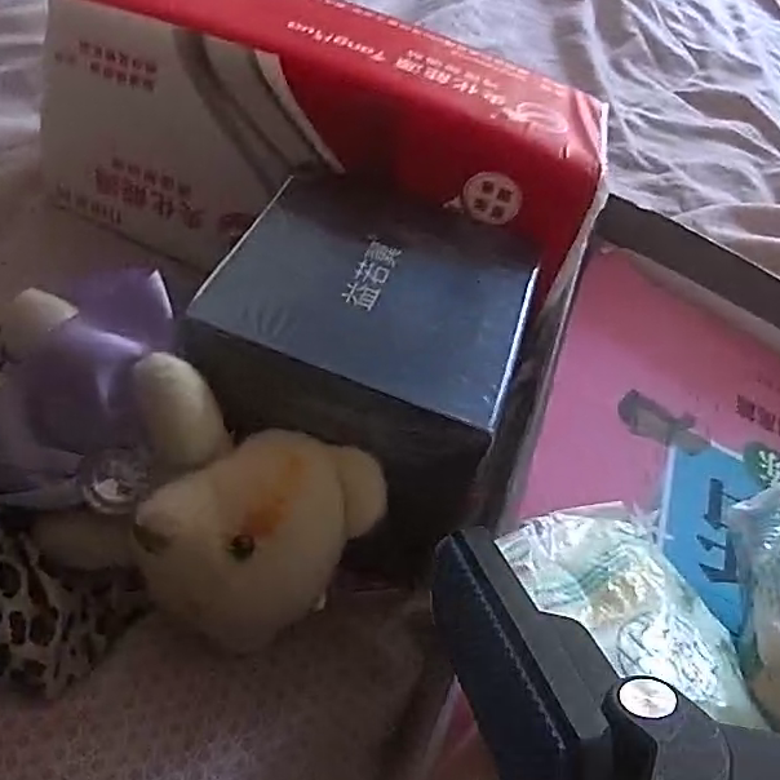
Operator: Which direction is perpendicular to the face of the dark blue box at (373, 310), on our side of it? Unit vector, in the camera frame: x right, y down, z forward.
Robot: x=0.21, y=-0.64, z=-0.74
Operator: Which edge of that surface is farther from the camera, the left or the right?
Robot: The right edge
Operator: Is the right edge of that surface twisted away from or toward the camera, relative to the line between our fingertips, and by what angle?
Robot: Away from the camera by 2 degrees
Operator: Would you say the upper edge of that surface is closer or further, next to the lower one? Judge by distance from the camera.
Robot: Further
